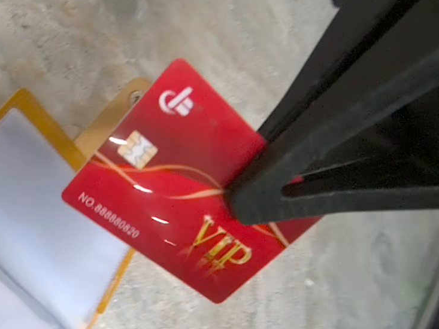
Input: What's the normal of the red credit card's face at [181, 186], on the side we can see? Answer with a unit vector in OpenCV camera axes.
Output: [0.42, 0.46, -0.79]
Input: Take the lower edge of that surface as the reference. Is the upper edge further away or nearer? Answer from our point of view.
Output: nearer
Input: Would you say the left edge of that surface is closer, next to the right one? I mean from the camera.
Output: yes
